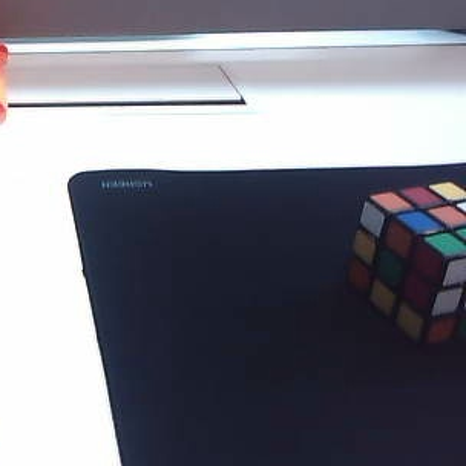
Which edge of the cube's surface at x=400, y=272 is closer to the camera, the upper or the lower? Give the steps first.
Normal (right, down, forward): x=-0.84, y=0.18, z=-0.52
Result: upper
